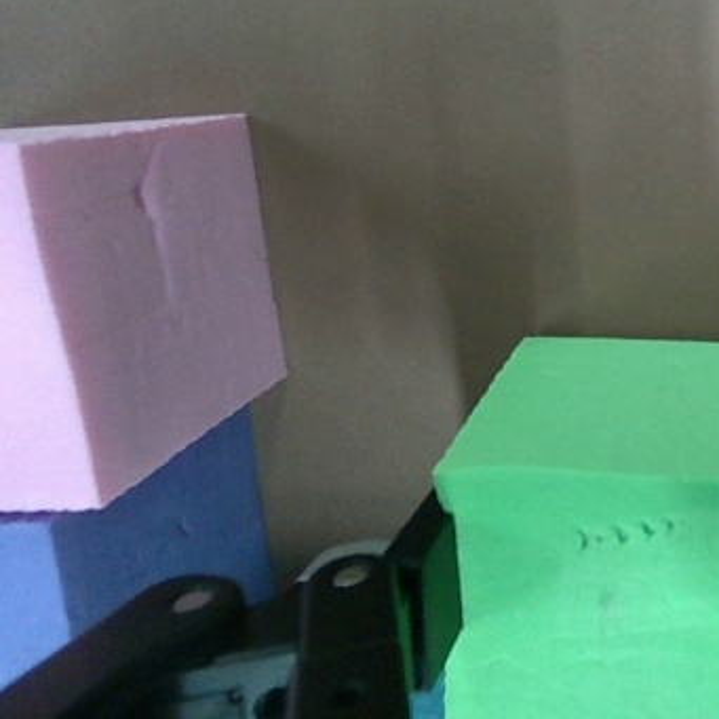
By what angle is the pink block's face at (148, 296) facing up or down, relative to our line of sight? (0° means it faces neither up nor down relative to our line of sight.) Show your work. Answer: Normal (right, down, forward): x=0.90, y=-0.01, z=-0.44
Result: Up by 2°.
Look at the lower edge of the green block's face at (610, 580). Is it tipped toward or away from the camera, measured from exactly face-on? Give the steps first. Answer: Normal (right, down, forward): x=-0.43, y=0.32, z=-0.84
Result: Away.
